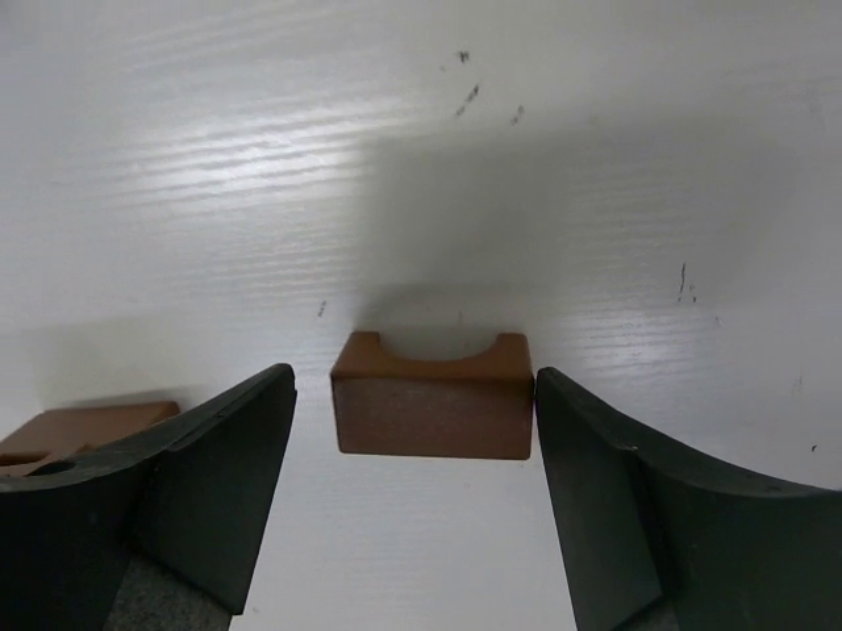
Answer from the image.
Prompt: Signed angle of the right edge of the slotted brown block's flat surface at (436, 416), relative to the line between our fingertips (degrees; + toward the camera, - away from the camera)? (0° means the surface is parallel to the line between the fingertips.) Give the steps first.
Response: Normal (right, down, forward): [-0.12, 0.36, -0.93]
Line between the fingertips: [1.00, 0.00, -0.03]
Result: 5

